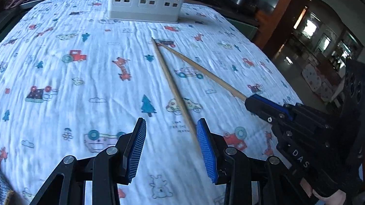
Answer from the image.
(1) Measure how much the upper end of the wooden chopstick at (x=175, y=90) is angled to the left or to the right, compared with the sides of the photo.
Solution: 25 degrees left
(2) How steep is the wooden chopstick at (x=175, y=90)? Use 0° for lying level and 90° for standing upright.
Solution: 1 degree
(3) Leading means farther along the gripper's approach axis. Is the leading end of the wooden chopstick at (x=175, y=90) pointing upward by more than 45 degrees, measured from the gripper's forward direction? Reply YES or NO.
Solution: NO
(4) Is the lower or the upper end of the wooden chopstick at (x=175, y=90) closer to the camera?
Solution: lower
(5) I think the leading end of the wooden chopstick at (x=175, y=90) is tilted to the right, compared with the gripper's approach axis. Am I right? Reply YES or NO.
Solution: NO
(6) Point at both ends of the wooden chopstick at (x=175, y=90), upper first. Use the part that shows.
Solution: (x=150, y=37) and (x=199, y=143)
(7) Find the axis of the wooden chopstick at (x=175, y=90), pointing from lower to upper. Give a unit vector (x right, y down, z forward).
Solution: [-0.38, -0.80, 0.46]
